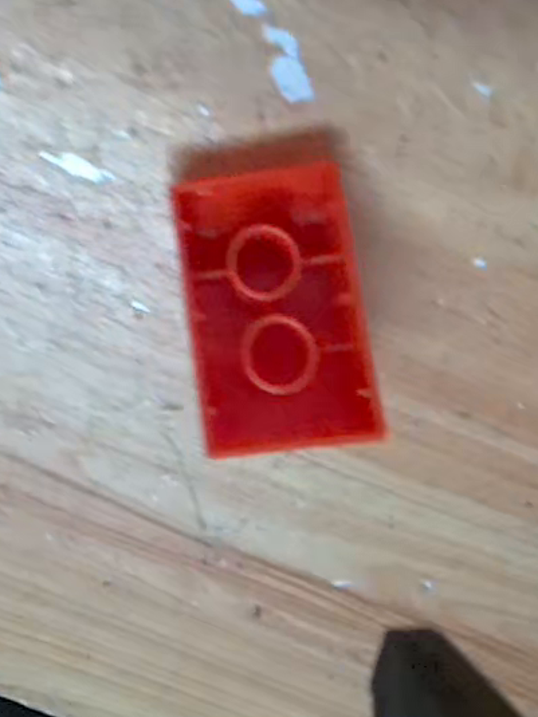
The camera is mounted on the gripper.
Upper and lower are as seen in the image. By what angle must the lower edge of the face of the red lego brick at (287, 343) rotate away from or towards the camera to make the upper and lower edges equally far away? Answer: Turn it away from the camera by 2 deg.
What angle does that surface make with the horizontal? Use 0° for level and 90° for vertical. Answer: 34 deg.
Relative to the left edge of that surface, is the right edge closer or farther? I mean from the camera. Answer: Farther.
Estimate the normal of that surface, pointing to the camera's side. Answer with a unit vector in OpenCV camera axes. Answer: x=0.15, y=-0.02, z=-0.99
